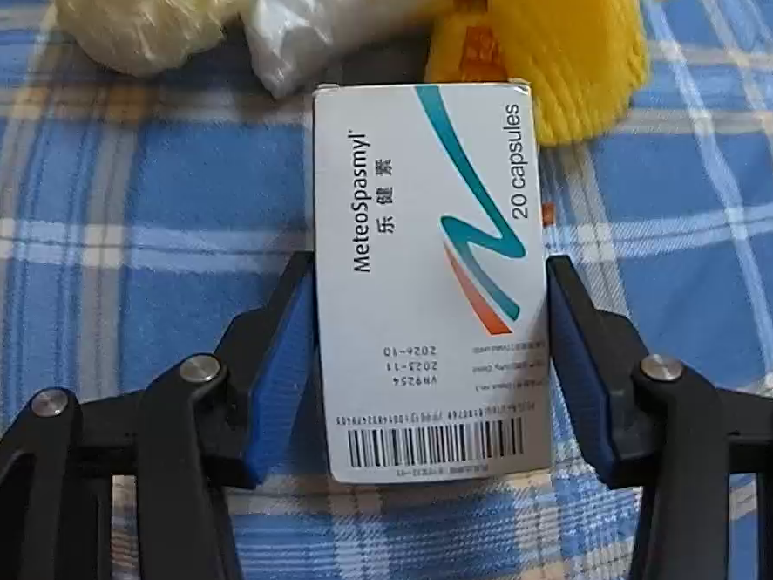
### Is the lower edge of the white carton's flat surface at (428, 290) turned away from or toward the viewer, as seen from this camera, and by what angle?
2° away from the viewer

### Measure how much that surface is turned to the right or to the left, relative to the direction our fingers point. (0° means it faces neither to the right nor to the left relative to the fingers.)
4° to the right

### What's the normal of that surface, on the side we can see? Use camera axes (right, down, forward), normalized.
[-0.02, 0.03, -1.00]

